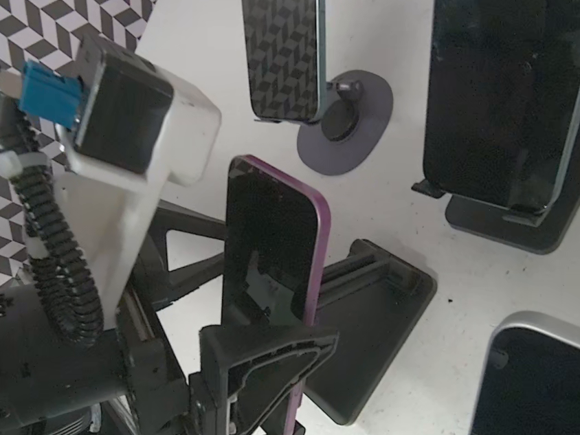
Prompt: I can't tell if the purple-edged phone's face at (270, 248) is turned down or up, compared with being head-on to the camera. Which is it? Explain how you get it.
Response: Normal (right, down, forward): (-0.71, 0.11, -0.70)
Result: Down

